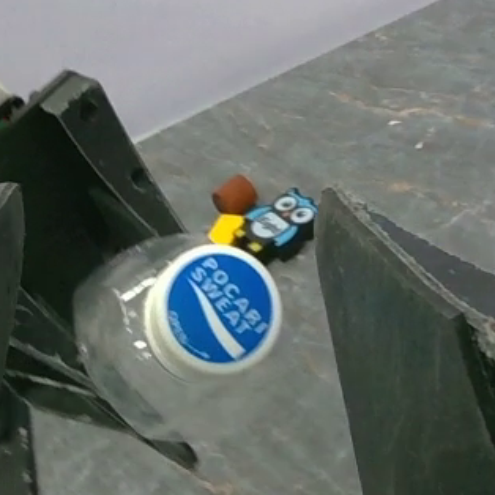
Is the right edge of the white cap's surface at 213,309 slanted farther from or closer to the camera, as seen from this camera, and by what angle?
Farther by 8°

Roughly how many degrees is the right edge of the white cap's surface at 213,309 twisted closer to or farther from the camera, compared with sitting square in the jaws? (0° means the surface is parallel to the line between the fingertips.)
Farther by 5°

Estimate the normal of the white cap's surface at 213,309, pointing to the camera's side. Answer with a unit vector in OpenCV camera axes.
[0.18, -0.20, -0.96]

